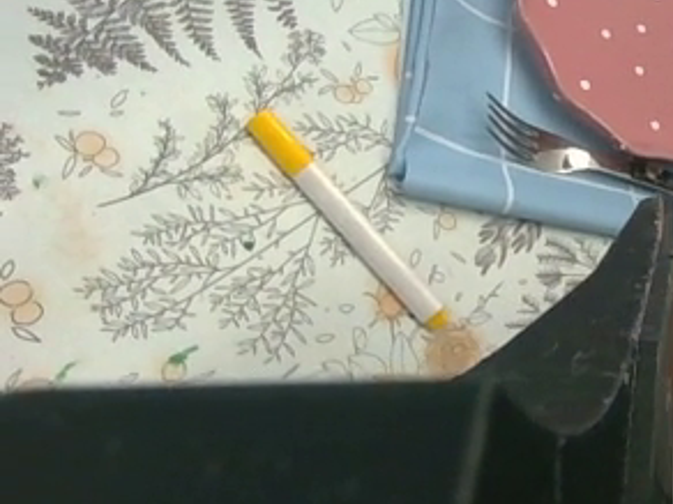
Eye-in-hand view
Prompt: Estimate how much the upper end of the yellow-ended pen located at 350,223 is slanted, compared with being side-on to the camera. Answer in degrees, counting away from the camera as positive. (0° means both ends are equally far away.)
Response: -2

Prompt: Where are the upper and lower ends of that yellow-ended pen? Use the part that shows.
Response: 254,115 and 441,327

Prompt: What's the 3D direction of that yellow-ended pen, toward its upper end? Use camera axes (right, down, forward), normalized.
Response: x=-0.65, y=-0.76, z=-0.05

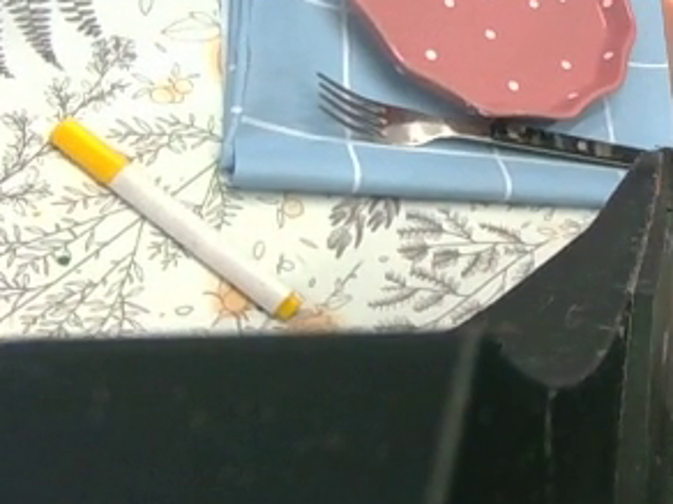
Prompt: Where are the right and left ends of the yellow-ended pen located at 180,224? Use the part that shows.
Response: 293,315 and 58,126

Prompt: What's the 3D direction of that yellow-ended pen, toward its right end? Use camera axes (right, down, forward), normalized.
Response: x=0.75, y=0.66, z=0.02

